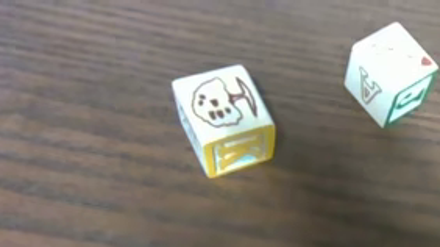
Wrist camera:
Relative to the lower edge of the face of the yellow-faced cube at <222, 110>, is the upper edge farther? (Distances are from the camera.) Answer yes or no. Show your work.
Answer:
Normal (right, down, forward): x=-0.04, y=-0.52, z=-0.85
Result: yes
